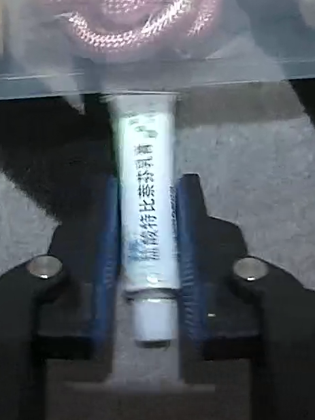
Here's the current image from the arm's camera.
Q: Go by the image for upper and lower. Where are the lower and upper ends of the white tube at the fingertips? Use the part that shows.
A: (x=157, y=344) and (x=138, y=93)
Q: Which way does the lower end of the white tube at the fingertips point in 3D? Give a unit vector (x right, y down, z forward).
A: [0.08, 0.96, -0.26]
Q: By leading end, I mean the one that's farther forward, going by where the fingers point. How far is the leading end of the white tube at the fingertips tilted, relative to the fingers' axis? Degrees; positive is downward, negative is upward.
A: -42
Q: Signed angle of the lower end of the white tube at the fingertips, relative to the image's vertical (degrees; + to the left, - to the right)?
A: -4
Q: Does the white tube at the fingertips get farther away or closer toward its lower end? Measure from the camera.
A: closer
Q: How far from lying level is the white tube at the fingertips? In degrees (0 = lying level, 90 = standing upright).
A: 4 degrees
